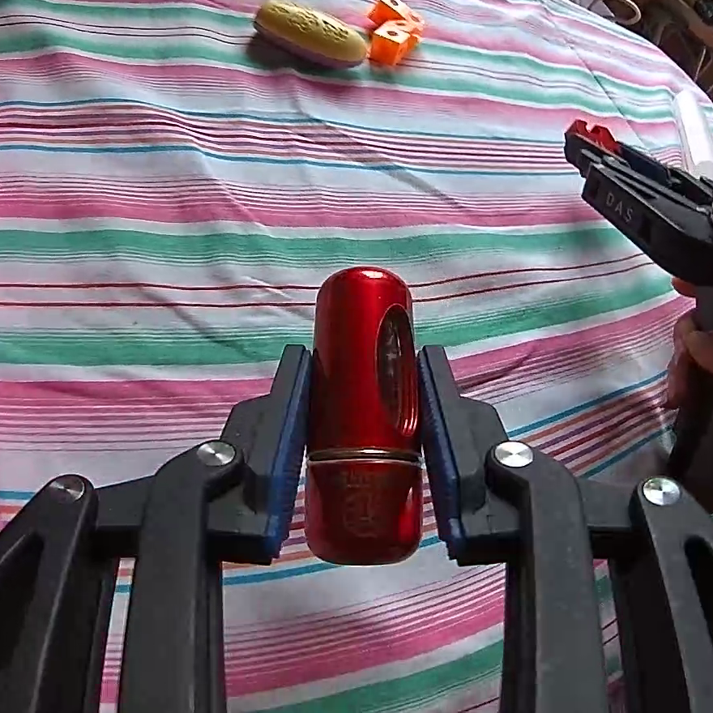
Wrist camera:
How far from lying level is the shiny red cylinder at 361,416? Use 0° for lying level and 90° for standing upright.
4°
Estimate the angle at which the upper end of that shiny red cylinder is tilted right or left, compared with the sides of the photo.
1° left
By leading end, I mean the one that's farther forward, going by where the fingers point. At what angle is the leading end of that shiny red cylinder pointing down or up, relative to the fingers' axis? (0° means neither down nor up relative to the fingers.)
40° up
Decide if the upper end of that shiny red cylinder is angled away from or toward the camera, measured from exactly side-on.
Away
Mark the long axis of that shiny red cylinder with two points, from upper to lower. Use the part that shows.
359,267 and 363,564
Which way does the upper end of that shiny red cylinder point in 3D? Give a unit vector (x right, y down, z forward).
[-0.01, -0.94, 0.34]
